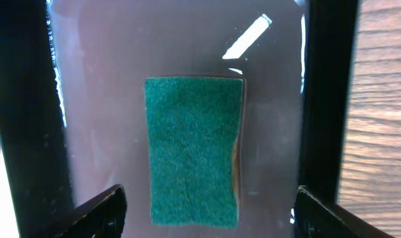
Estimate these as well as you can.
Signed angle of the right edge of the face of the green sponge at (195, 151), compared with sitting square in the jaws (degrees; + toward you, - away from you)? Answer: 3
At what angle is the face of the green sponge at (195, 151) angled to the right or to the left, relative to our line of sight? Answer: to the left by 7°
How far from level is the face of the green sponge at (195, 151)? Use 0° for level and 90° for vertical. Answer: 2°
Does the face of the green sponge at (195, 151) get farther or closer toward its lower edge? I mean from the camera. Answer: farther
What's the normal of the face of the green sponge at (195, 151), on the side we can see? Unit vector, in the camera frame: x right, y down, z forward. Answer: x=-0.09, y=0.16, z=-0.98
